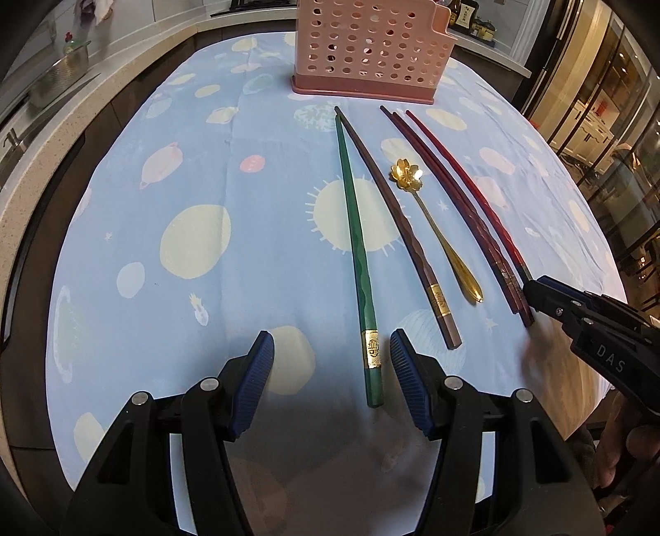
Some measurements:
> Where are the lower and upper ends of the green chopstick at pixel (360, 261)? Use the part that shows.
(376, 407) and (336, 115)
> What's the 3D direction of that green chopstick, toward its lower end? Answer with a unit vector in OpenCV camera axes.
(0.07, 0.90, -0.43)
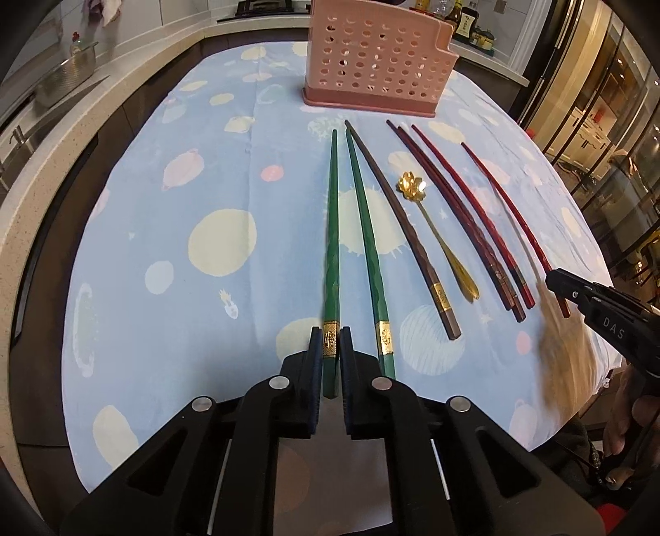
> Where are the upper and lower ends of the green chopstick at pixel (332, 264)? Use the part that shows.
(334, 129) and (330, 398)
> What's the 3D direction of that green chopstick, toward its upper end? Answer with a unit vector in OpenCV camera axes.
(0.02, -0.87, 0.50)
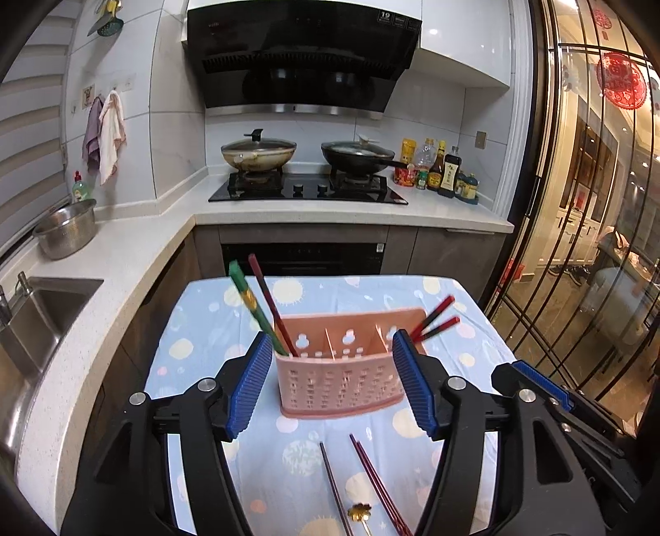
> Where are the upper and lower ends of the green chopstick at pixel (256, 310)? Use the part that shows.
(229, 262) and (285, 356)
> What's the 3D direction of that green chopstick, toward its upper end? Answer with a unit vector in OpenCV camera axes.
(-0.23, -0.79, -0.57)
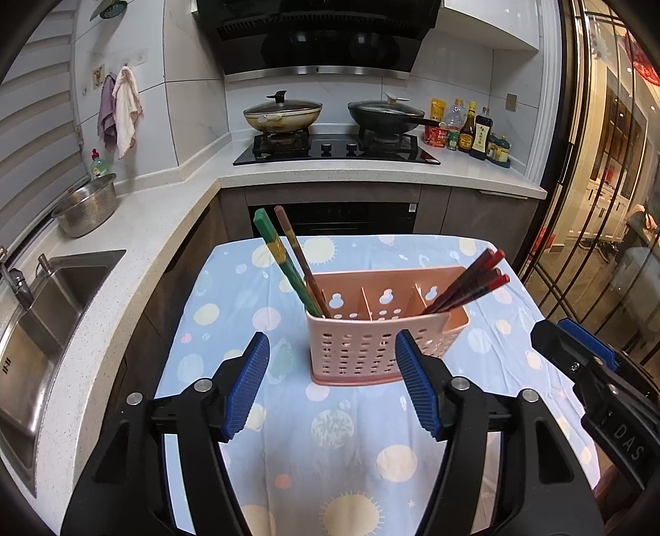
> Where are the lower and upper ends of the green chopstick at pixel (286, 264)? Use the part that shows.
(318, 318) and (255, 210)
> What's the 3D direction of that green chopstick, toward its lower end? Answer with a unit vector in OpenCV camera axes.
(0.30, 0.69, 0.66)
